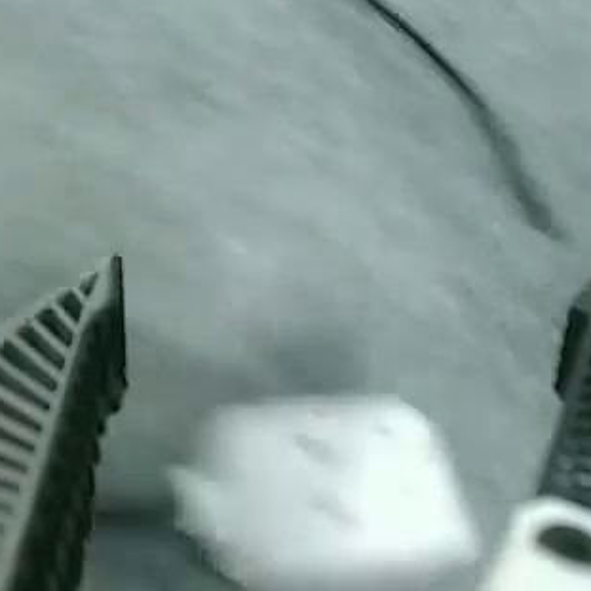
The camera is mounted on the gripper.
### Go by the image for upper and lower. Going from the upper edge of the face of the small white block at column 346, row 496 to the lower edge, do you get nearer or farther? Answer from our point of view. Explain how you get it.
Normal (right, down, forward): [0.46, -0.44, -0.77]
Result: Nearer.

